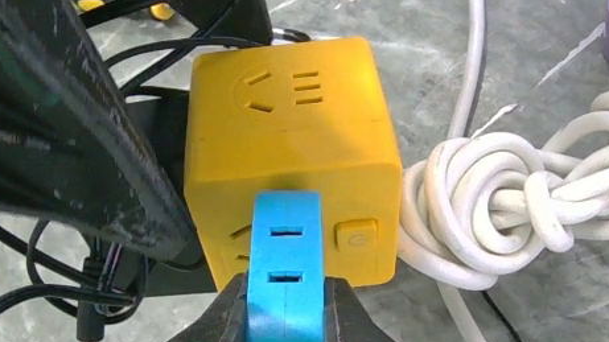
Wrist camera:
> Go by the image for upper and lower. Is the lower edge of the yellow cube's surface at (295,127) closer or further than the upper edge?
Closer
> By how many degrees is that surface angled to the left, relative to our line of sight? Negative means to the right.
7
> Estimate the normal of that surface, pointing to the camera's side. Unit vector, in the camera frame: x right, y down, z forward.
(-0.07, -0.66, -0.75)
